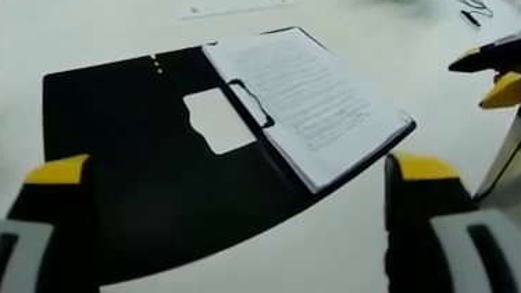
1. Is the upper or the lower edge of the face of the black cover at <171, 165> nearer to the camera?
the lower edge
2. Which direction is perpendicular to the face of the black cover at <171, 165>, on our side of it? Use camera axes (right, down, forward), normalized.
(0.16, -0.59, -0.79)
